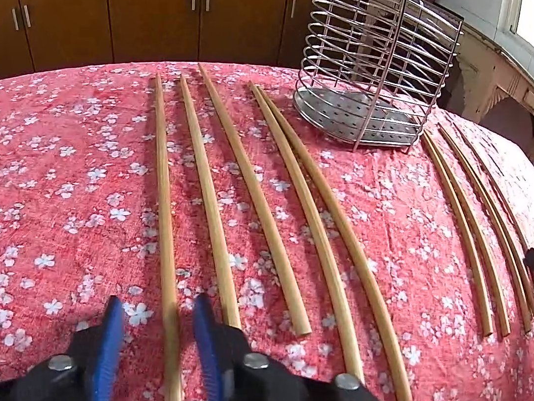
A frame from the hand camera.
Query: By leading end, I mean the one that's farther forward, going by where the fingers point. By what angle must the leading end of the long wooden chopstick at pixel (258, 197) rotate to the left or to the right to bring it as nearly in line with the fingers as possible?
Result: turn it right by 6°
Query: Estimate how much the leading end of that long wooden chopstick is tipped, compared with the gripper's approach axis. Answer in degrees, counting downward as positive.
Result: -37
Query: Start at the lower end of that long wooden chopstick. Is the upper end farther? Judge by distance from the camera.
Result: yes
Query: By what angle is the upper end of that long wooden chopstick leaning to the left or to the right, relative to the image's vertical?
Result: left by 21°
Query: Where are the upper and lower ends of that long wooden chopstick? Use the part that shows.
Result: (198, 64) and (303, 335)
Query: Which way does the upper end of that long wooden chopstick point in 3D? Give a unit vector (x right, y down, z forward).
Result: (-0.30, -0.73, 0.61)
